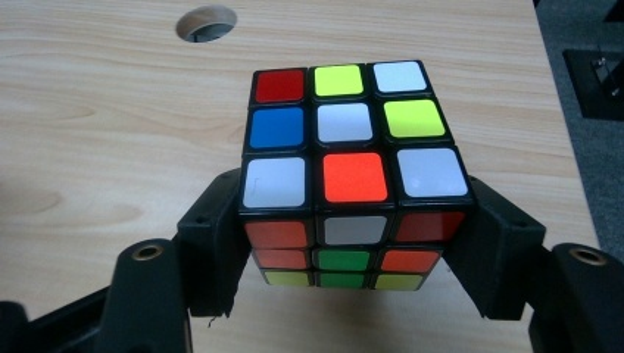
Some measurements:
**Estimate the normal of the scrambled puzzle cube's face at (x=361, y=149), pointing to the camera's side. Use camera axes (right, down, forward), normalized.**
(-0.05, -0.53, -0.85)

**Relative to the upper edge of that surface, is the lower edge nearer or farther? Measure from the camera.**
nearer

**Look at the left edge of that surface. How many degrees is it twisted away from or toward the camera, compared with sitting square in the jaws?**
away from the camera by 4°

